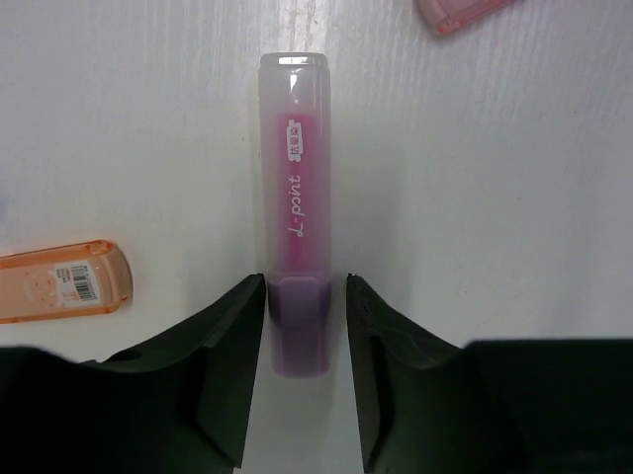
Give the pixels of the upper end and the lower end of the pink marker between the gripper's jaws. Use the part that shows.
(292,53) and (302,377)

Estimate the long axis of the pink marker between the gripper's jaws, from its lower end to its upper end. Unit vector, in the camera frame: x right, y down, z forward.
x=-0.02, y=-0.97, z=-0.23

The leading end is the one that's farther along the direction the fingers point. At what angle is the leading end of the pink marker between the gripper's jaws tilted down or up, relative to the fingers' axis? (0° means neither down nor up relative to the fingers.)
54° up

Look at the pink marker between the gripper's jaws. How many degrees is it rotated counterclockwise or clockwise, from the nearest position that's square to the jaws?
1° counterclockwise

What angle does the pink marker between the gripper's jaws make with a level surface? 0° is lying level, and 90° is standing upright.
2°

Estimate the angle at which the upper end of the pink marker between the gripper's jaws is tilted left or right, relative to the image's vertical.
2° left

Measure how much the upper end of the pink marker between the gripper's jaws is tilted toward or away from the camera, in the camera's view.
13° toward the camera

